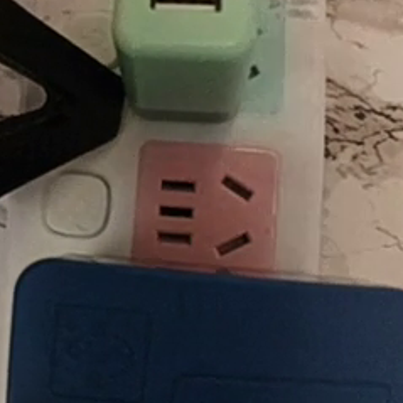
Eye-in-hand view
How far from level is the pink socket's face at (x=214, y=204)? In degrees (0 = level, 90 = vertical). 1 degree
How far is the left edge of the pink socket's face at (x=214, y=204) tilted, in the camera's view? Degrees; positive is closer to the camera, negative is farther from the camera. 3
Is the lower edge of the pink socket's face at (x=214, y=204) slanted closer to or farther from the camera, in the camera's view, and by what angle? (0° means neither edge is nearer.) closer to the camera by 7 degrees
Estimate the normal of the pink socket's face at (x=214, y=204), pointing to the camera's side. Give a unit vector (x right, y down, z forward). (0.03, -0.13, -0.99)
